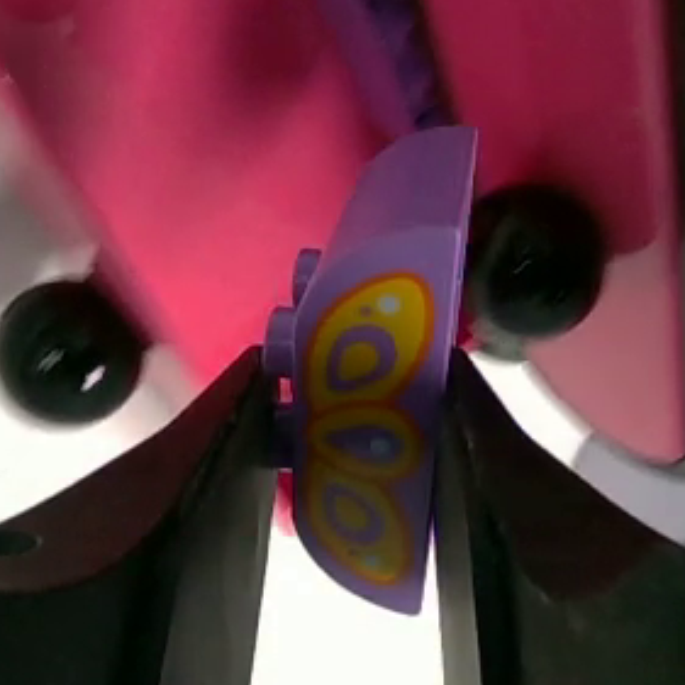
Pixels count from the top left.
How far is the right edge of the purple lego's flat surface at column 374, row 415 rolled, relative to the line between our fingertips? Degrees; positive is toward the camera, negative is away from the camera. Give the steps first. Normal (right, down, forward): x=-0.13, y=0.44, z=-0.89
Line between the fingertips: x=1.00, y=0.01, z=-0.06
Result: 4
